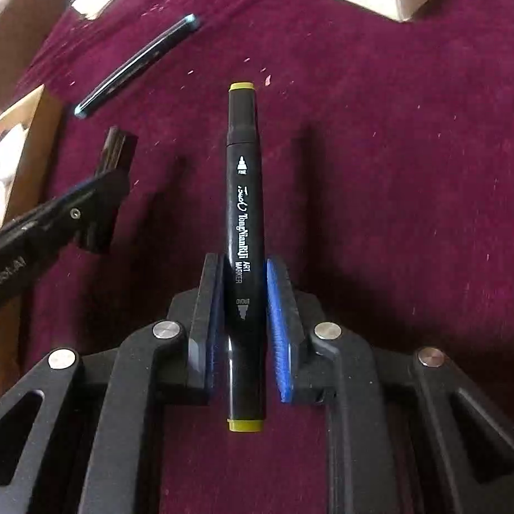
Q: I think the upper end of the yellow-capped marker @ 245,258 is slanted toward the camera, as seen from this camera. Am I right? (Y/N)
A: N
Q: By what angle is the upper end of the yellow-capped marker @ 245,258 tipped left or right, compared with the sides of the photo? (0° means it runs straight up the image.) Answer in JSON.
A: {"direction": "left", "degrees": 1}
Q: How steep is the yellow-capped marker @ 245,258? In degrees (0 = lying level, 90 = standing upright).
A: 2°
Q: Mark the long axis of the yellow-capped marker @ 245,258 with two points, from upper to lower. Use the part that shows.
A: 242,82 and 248,432
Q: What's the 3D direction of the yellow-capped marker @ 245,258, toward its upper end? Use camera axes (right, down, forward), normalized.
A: [-0.03, -0.98, 0.21]
